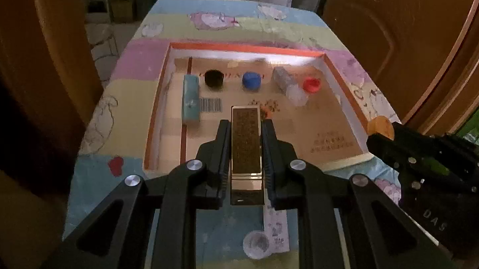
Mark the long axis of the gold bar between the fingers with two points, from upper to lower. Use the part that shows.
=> <245, 105> and <245, 205>
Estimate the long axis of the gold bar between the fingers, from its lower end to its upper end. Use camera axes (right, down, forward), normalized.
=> (0.01, -0.97, 0.26)
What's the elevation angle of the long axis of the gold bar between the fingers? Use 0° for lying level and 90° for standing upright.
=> 18 deg
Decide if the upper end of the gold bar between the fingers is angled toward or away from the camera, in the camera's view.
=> away from the camera
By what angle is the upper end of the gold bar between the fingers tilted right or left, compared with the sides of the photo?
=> 0 deg
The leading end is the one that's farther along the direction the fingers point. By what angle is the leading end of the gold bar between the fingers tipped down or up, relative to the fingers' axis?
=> up by 42 deg
